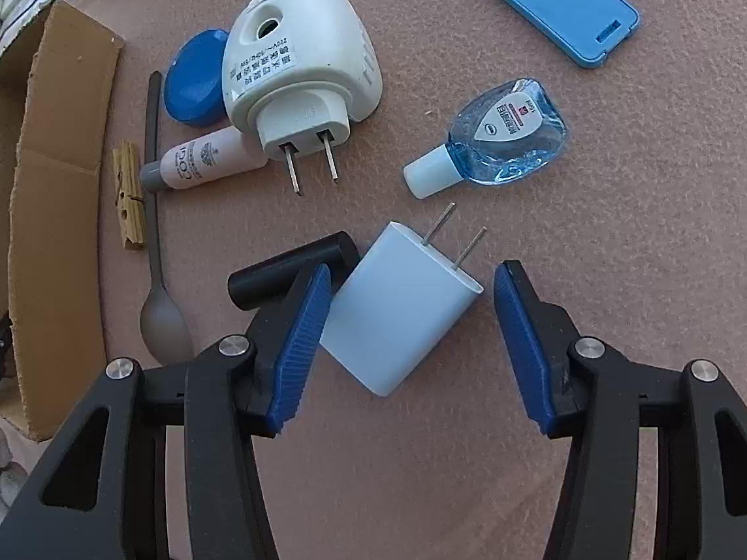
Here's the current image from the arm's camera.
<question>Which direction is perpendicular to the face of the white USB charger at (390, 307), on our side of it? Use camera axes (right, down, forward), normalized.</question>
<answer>[-0.32, 0.03, -0.95]</answer>
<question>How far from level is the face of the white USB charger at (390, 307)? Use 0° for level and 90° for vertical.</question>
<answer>1°</answer>
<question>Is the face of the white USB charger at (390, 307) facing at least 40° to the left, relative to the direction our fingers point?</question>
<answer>No</answer>
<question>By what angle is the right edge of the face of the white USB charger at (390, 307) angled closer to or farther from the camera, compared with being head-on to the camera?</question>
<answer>17° closer</answer>
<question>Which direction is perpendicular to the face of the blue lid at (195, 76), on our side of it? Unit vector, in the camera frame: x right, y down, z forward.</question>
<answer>[-0.32, 0.06, -0.95]</answer>
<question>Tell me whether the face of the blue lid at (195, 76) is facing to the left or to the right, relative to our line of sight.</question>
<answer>Left</answer>
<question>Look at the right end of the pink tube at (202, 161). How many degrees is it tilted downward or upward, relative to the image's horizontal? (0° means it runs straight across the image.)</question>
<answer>19° up</answer>
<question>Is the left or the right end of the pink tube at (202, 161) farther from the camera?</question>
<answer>Left</answer>
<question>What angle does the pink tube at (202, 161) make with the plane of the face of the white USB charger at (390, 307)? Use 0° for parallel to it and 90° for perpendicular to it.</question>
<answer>4°</answer>
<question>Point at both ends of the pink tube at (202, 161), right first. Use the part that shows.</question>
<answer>(263, 140) and (141, 183)</answer>
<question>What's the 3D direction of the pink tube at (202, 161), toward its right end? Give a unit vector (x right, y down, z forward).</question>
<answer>[0.91, -0.13, -0.39]</answer>
